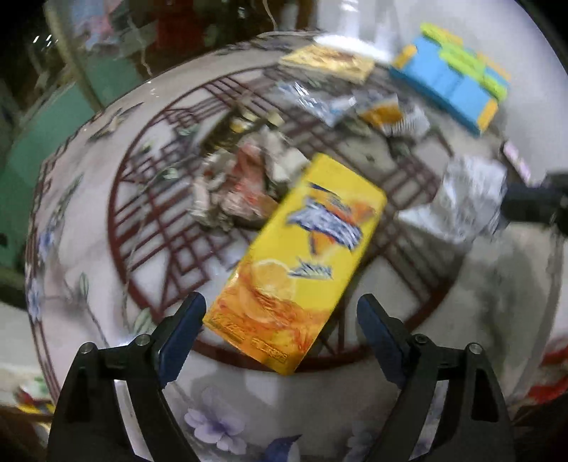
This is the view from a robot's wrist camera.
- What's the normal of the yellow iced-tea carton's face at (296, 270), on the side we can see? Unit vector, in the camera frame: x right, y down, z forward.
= [0.11, -0.29, -0.95]
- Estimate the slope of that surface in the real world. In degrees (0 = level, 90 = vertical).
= 11 degrees
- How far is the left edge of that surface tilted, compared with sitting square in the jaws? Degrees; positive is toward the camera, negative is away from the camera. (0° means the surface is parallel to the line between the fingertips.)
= 5
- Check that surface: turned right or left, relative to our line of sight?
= right
